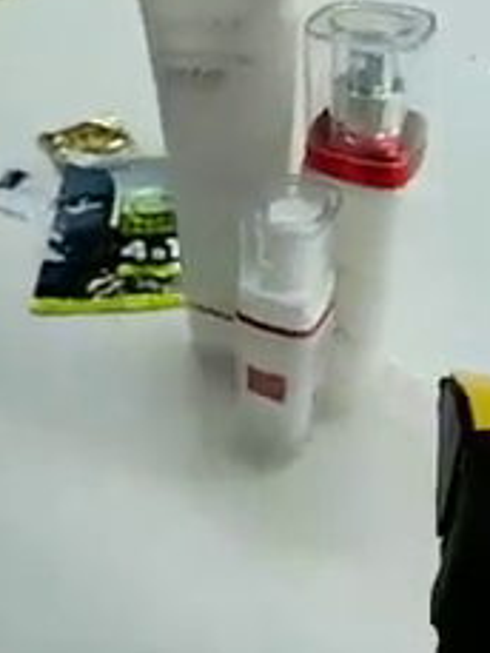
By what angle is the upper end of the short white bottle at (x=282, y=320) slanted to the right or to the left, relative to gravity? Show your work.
Ends: upper (x=288, y=180); lower (x=270, y=460)
Axis, lower to upper (right, down, forward): [0.00, -0.75, -0.66]
Up: [0.00, -0.67, -0.74]
Result: 0 deg

